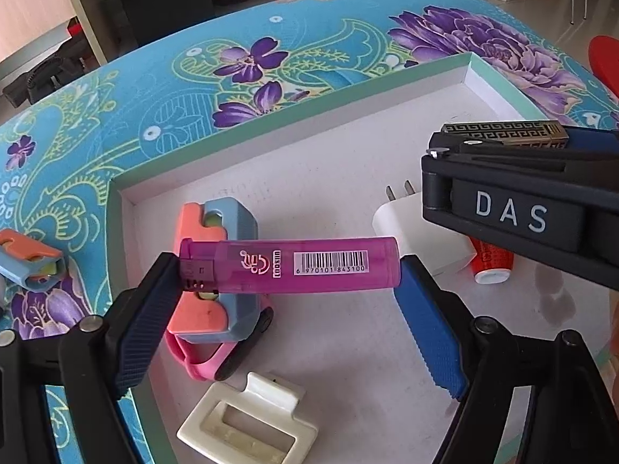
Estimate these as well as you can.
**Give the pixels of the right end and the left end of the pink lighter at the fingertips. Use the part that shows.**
x=400, y=261 and x=173, y=267

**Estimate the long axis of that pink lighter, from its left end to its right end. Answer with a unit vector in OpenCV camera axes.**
x=0.99, y=-0.03, z=0.10

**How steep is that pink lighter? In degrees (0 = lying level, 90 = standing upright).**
7°

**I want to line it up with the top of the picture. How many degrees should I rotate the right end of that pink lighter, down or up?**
turn it down by 2°

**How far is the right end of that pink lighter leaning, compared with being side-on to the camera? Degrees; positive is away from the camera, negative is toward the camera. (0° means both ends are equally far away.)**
2

